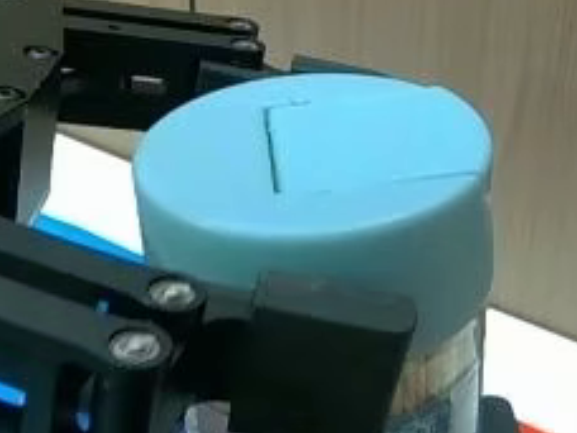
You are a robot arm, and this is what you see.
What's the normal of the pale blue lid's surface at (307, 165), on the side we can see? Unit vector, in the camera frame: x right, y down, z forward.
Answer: (-0.05, -0.84, -0.54)
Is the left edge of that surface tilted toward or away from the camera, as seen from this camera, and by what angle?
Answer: 5° away
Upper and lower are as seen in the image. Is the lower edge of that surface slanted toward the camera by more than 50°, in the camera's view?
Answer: Yes
